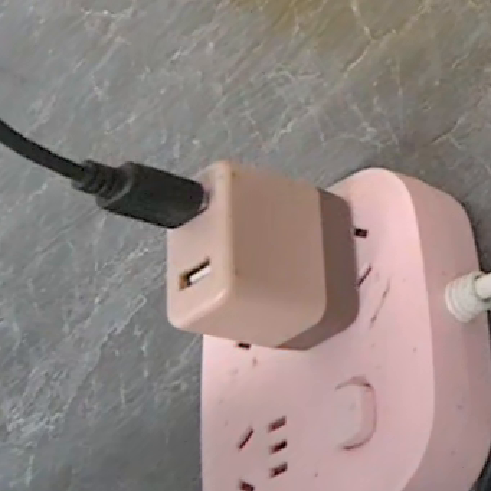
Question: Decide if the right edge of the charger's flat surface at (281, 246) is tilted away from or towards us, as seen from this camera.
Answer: away from us

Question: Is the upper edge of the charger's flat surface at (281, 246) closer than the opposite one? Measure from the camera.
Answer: nope

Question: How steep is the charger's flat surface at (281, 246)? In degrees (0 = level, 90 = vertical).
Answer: 89°

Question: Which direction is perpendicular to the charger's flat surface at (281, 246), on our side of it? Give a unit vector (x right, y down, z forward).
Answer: (0.59, -0.35, -0.73)

